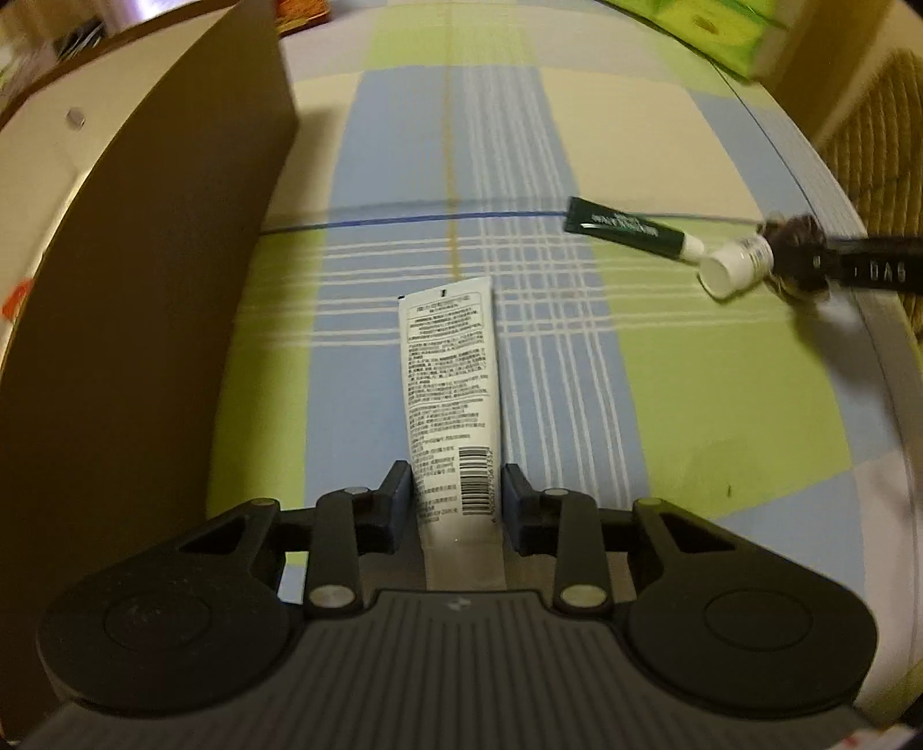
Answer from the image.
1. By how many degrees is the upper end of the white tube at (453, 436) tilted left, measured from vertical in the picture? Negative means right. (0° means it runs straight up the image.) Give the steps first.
Ends: upper (445, 279); lower (462, 591)
Result: 3
